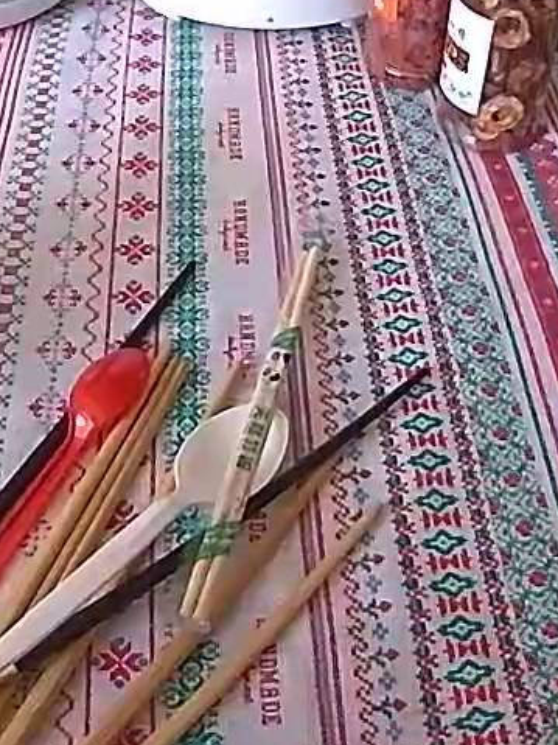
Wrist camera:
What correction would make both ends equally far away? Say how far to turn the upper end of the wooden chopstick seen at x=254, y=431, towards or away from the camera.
Turn it 39 deg towards the camera
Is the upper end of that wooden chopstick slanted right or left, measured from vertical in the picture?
Right
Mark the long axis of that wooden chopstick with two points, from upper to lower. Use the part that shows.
x=316, y=242 and x=188, y=617
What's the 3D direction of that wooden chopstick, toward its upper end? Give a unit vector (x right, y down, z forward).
(0.23, -0.72, 0.65)
